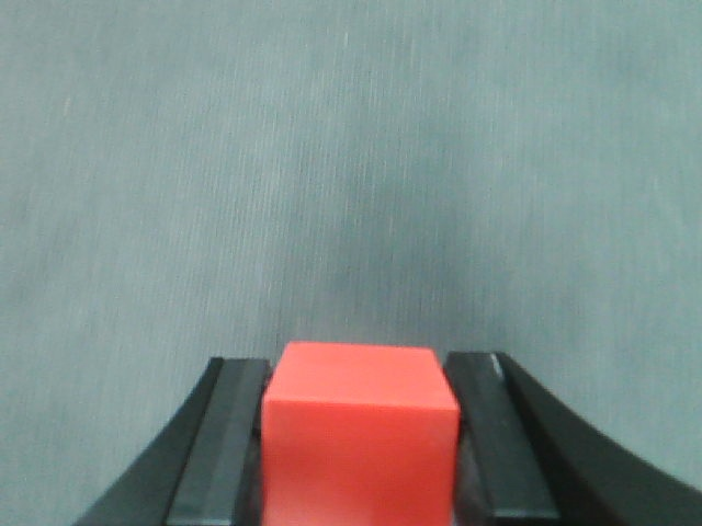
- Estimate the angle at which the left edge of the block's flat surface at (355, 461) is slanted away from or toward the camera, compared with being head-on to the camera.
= Toward by 1°
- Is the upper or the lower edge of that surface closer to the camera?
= Upper
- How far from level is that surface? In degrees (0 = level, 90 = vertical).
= 25°
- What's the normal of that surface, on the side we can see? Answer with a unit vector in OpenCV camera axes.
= x=0.01, y=0.25, z=-0.97
